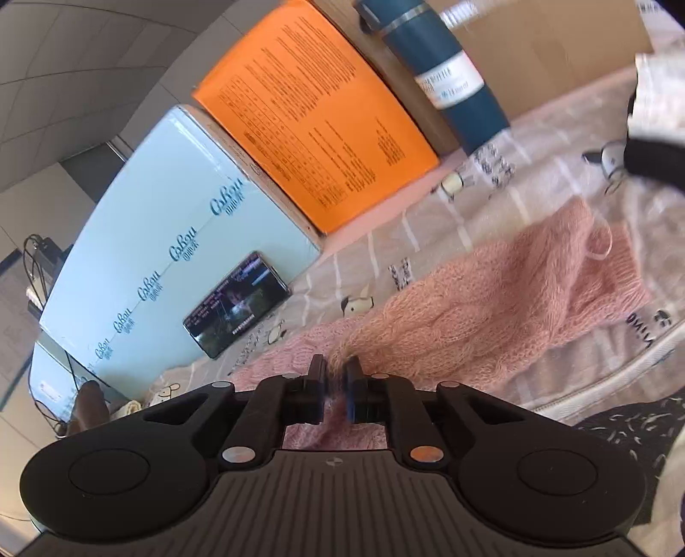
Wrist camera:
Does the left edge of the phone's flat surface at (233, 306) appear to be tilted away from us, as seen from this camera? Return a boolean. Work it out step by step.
Normal (right, down, forward): (-0.12, 0.11, -0.99)
Result: True
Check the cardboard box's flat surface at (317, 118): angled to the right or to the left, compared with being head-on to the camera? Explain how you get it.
Normal (right, down, forward): (-0.11, 0.61, -0.78)
Result: Left
